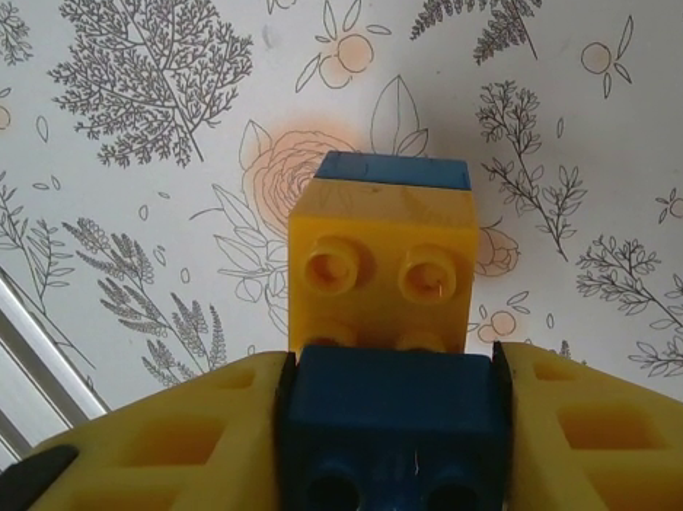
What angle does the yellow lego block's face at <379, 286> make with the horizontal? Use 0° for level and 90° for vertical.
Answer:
8°
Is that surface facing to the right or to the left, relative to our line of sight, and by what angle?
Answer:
3° to the left
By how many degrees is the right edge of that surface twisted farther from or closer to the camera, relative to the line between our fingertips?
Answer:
2° closer to the camera
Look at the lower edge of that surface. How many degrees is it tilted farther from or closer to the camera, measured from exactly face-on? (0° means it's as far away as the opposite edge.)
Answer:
23° farther from the camera
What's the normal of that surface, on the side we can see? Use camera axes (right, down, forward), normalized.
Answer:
(-0.11, 0.34, -0.93)
